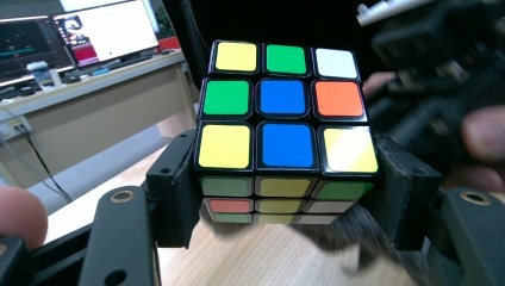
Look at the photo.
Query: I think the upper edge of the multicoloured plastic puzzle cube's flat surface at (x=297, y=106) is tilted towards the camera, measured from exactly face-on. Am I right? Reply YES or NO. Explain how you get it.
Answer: Normal (right, down, forward): x=0.04, y=-0.42, z=-0.90
Result: NO
